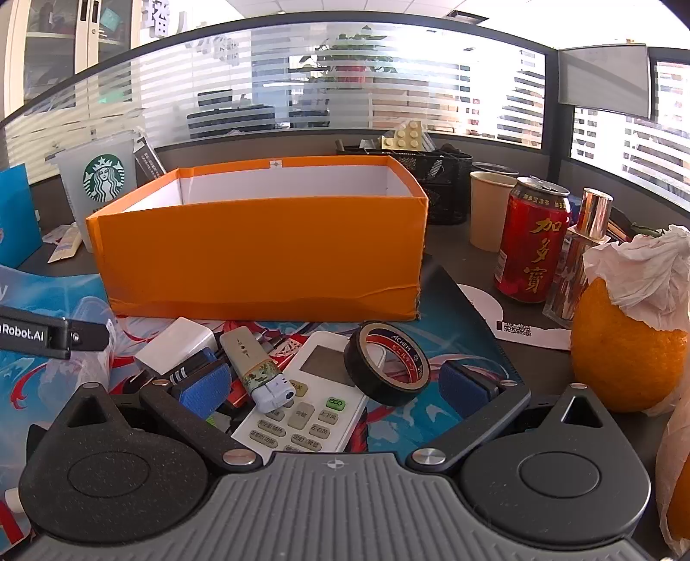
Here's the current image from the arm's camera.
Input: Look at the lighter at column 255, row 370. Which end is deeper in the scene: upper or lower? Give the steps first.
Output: Ends: upper column 230, row 329; lower column 282, row 410
Axis, lower to upper (right, down, forward): [-0.56, -0.33, 0.76]
Result: Upper
